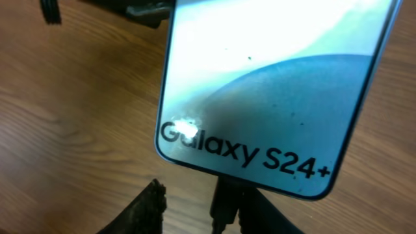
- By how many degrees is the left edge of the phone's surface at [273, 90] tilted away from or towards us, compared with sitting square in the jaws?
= 12 deg away from us
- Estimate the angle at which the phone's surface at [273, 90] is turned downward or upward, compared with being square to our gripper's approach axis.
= 19 deg upward
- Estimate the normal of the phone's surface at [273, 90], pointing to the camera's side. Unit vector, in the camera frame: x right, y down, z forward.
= [-0.20, 0.10, -0.97]
